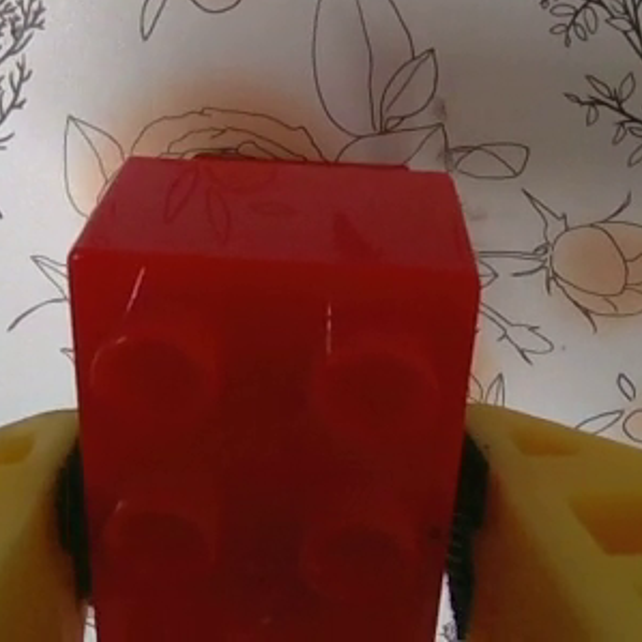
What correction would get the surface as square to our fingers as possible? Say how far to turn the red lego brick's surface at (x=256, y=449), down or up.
turn it down by 11 degrees
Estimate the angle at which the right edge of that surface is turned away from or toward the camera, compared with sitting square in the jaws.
toward by 2 degrees
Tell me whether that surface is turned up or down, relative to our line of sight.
down
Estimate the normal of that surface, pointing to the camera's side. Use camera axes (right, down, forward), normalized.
x=0.03, y=0.46, z=-0.89
